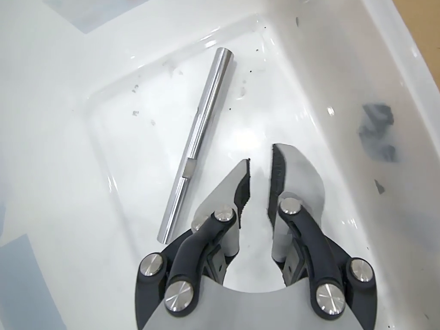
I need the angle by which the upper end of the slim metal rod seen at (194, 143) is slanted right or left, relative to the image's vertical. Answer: Right by 18 degrees
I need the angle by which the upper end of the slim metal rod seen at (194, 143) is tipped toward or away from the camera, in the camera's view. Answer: Toward by 1 degree
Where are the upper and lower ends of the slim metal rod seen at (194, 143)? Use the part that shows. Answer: (225, 48) and (162, 243)
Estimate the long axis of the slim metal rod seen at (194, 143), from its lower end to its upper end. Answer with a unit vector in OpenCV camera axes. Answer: x=0.29, y=-0.95, z=-0.07
